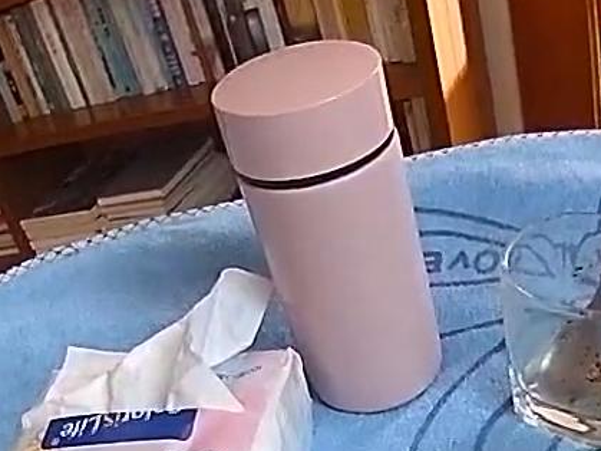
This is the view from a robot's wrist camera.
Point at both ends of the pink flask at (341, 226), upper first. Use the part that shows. (298, 42) and (385, 411)
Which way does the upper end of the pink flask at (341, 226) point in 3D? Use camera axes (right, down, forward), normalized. [-0.23, -0.81, -0.55]
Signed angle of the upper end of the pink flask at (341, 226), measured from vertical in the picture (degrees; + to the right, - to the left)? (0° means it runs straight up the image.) -13
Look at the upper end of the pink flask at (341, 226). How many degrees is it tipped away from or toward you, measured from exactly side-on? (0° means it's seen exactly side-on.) Toward me by 36 degrees.
